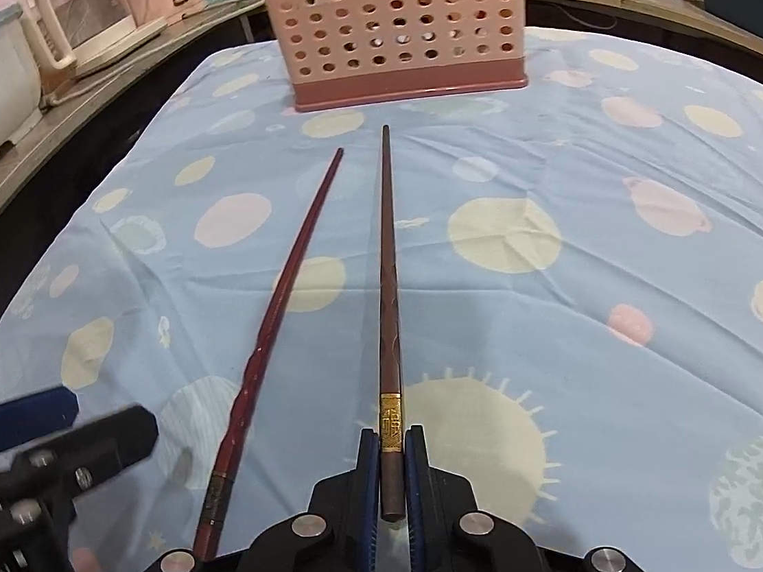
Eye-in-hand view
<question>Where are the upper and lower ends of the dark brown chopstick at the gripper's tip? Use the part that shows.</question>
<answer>[385, 126] and [394, 522]</answer>
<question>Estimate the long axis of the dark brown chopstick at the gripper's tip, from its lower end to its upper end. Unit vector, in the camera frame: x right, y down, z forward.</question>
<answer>(0.00, -0.69, 0.72)</answer>
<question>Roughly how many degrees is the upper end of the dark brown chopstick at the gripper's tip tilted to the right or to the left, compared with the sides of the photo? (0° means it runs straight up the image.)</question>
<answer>1° to the left</answer>
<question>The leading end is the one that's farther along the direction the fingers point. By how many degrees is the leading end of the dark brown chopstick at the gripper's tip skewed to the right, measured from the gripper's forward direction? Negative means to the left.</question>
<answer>-2</answer>
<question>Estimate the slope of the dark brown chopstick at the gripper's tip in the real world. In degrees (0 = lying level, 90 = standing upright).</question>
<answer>6°</answer>
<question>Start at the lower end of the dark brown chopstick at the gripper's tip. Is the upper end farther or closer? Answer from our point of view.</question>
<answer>Farther</answer>
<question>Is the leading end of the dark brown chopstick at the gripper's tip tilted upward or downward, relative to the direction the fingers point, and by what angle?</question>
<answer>36° upward</answer>
